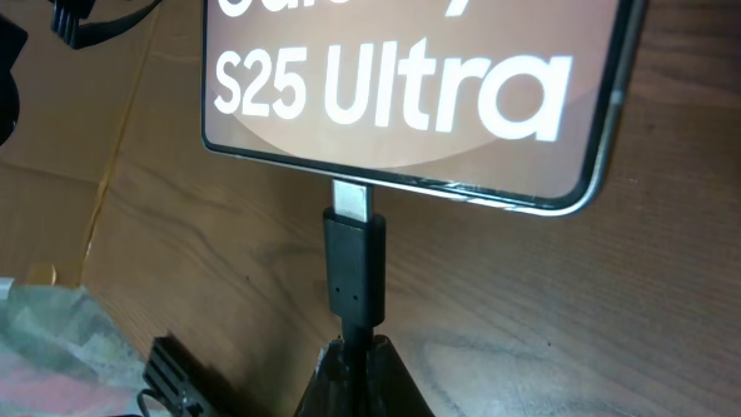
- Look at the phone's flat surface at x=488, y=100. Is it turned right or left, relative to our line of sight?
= Left.
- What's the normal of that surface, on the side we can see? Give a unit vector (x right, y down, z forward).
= (-0.50, 0.11, -0.86)
